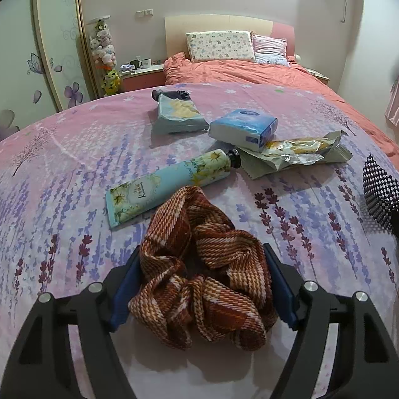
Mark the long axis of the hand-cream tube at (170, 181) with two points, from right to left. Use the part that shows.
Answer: (239, 154) and (103, 212)
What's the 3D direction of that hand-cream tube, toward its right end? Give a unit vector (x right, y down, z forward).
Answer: (0.92, -0.39, 0.08)
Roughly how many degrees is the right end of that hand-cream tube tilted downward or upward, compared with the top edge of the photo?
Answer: Upward by 23°.
